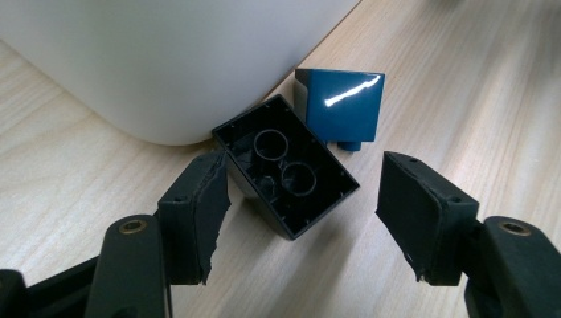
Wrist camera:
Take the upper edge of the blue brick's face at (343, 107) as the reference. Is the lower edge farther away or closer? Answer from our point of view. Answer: Farther away.
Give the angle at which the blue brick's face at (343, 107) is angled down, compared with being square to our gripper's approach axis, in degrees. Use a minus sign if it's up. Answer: 1
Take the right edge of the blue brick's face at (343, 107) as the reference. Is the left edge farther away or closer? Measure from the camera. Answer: Closer.
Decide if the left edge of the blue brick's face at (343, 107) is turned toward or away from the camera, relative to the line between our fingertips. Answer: Toward the camera.
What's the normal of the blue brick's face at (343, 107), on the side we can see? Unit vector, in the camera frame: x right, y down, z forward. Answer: x=0.17, y=0.31, z=-0.93
